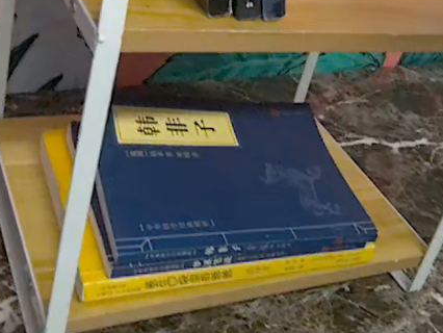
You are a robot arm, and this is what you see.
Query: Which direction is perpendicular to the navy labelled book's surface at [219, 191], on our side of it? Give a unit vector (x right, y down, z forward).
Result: [0.29, -0.69, -0.66]
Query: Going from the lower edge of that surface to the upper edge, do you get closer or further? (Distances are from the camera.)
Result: Further
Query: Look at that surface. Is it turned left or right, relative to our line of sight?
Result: Right
